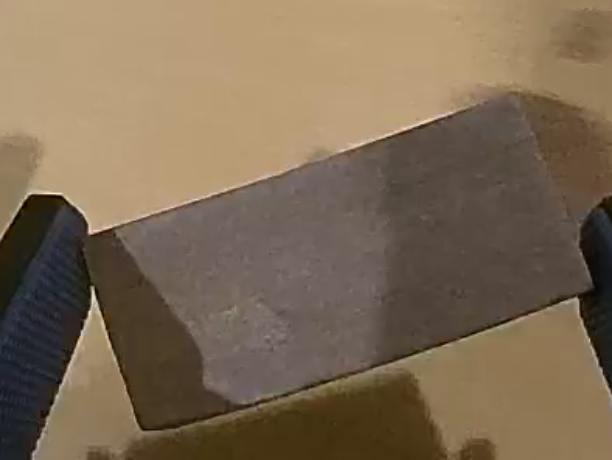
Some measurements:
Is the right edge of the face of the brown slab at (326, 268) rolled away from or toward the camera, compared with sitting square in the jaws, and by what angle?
4° toward
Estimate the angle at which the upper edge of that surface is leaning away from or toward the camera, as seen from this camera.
8° away
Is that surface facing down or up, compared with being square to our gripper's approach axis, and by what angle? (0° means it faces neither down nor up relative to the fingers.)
41° up
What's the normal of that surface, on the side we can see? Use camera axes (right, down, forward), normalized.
[-0.10, -0.18, -0.98]
